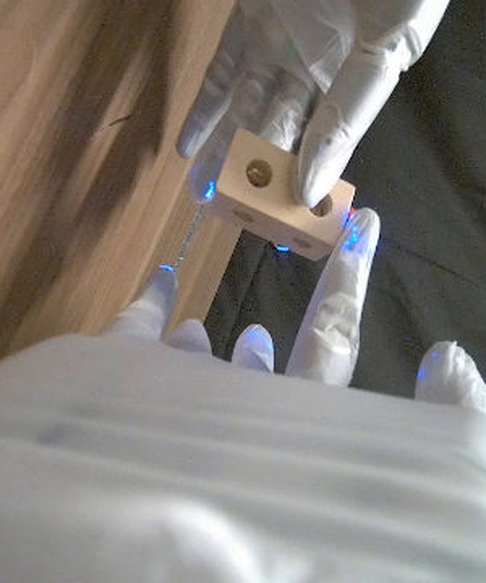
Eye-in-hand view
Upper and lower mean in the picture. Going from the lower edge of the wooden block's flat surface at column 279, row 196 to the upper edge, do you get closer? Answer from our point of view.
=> No.
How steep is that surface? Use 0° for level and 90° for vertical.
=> 83°.
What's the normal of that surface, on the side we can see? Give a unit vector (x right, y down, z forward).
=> [0.06, -0.19, -0.98]
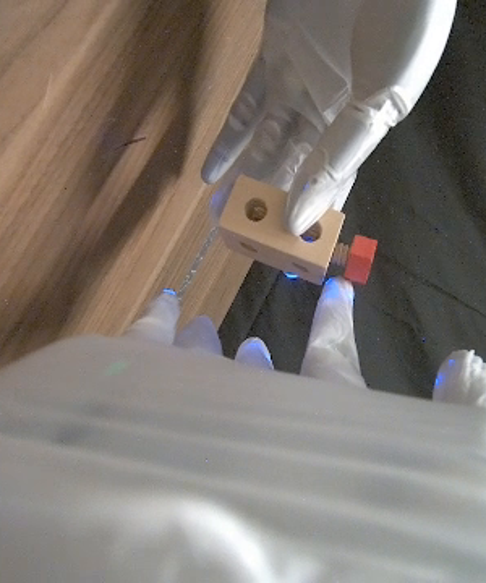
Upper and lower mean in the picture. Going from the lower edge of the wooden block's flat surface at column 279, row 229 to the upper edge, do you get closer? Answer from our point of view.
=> No.
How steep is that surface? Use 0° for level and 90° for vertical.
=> 90°.
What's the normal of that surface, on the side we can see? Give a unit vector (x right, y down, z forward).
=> [-0.13, -0.19, -0.97]
